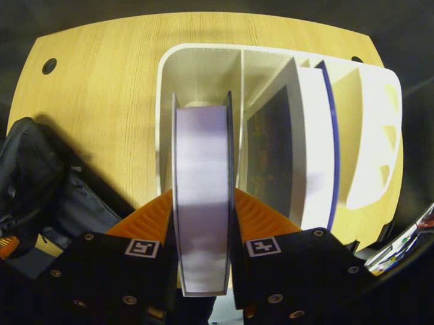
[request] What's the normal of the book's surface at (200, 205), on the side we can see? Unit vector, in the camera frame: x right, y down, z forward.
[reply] [0.06, -0.07, -1.00]
